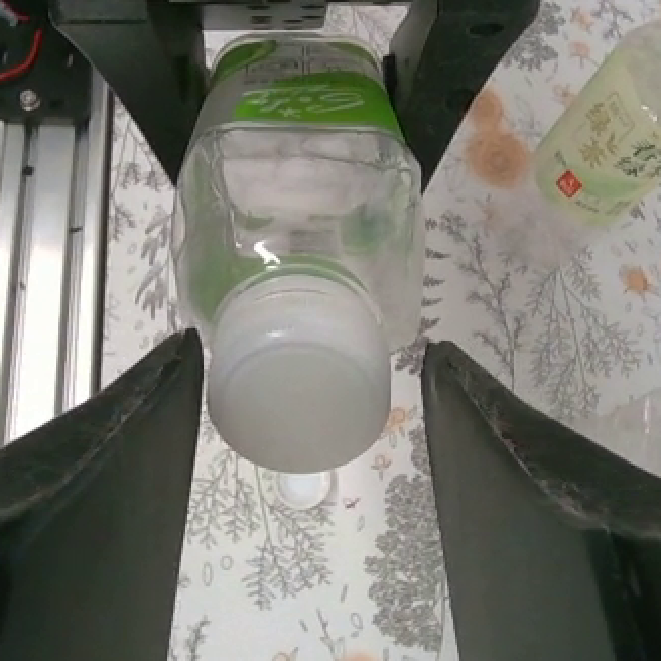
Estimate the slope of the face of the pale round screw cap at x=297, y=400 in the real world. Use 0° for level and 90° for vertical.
50°
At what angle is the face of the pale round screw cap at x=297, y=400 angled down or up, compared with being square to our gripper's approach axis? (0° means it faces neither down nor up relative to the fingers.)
22° up
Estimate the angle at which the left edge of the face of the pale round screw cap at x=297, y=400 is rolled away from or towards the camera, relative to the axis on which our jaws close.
5° towards the camera
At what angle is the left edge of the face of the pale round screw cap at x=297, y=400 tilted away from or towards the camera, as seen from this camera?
4° towards the camera
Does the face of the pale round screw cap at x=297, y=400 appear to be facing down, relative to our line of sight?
yes
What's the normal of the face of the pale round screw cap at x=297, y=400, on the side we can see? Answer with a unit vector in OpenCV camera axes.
[0.10, 0.55, -0.83]
